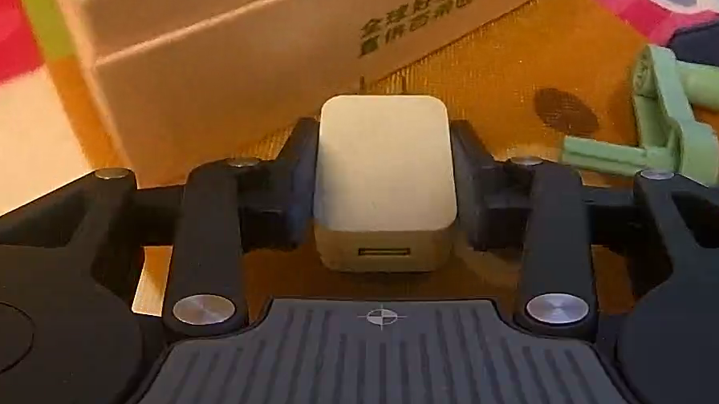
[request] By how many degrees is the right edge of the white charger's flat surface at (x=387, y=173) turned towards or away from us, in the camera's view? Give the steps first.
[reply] Normal (right, down, forward): (-0.05, -0.43, -0.90)
Result: 1° towards
